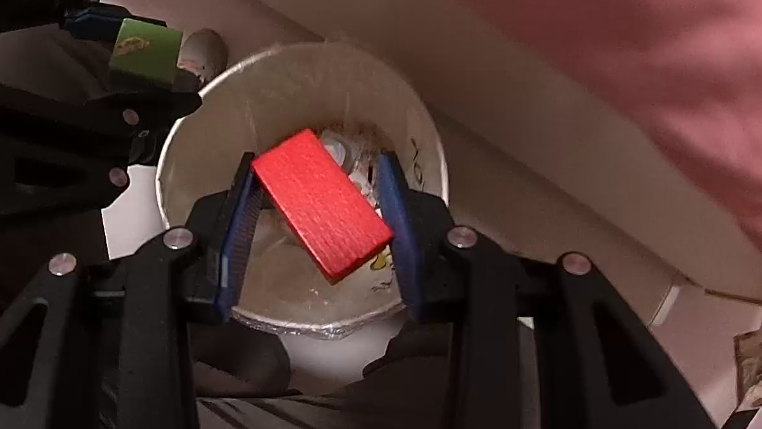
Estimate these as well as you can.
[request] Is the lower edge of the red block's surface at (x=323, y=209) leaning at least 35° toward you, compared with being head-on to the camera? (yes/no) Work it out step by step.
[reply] Normal (right, down, forward): (0.09, -0.29, -0.95)
Result: No
